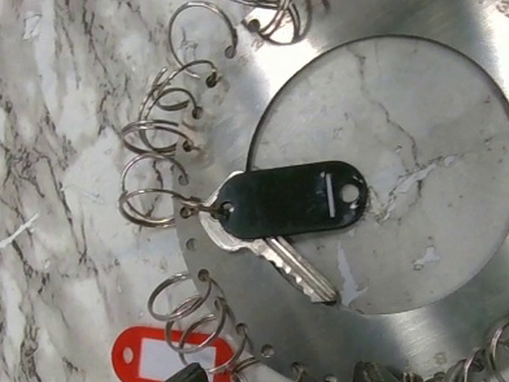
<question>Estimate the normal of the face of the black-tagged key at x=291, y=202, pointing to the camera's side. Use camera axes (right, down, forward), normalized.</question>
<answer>[-0.27, -0.23, -0.94]</answer>
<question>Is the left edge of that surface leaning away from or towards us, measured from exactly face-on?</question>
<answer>away</answer>
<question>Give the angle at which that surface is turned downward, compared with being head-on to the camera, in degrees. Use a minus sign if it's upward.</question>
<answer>-12</answer>
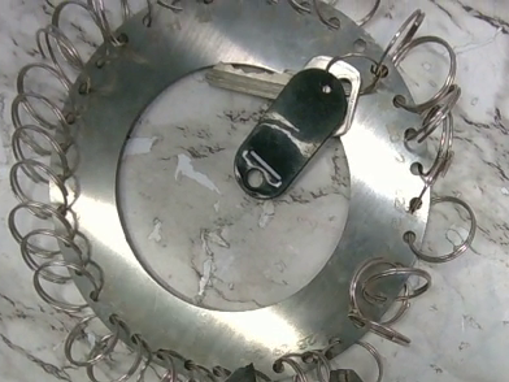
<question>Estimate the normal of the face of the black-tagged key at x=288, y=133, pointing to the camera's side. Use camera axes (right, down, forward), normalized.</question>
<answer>[-0.32, -0.06, -0.94]</answer>
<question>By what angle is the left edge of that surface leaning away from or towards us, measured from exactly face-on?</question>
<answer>15° away</answer>
